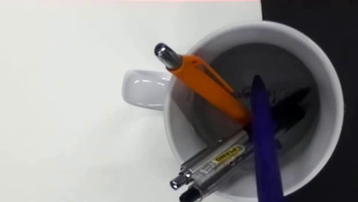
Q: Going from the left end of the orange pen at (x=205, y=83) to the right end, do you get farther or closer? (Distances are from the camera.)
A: Farther.
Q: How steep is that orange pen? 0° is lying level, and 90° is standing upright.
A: 52 deg.
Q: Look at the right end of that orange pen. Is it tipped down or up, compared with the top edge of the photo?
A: Down.
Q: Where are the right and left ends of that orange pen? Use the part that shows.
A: (x=250, y=121) and (x=157, y=44)
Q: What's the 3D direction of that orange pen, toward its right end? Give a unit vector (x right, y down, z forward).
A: [0.59, 0.40, 0.71]
